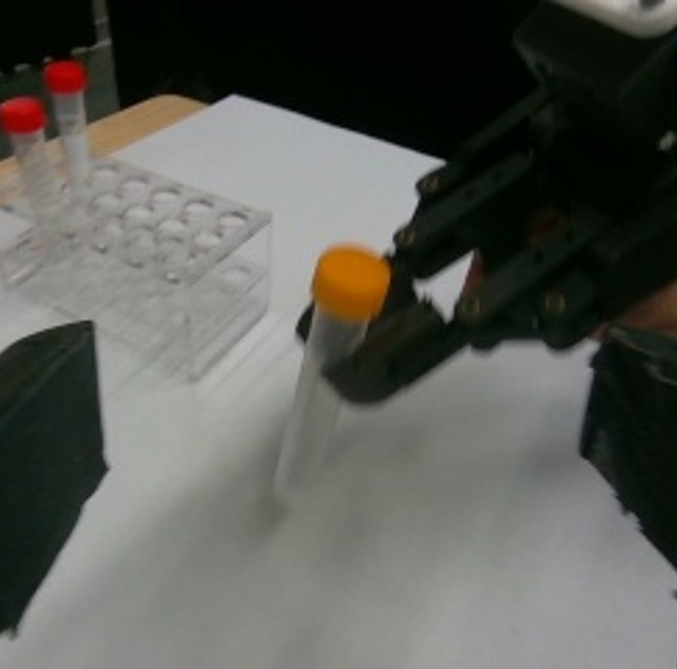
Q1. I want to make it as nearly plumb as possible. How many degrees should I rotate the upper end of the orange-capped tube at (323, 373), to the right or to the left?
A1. Turn it 5 degrees to the left

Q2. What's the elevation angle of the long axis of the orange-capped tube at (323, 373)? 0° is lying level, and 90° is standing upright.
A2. 85 degrees

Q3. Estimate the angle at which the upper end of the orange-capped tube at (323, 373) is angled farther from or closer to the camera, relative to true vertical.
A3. 1 degree closer to the camera

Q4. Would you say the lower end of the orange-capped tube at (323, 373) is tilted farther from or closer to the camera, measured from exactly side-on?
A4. Farther from the camera

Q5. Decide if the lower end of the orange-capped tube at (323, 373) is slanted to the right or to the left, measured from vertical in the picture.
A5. To the left

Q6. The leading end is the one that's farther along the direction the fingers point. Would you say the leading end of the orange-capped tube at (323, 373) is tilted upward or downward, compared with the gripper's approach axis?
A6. Downward

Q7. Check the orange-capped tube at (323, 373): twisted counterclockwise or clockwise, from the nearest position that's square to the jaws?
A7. Clockwise

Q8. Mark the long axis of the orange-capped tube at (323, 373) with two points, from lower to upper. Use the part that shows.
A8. (288, 502) and (356, 246)

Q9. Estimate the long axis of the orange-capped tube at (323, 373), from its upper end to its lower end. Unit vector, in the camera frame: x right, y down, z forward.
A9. (-0.20, 0.72, 0.67)

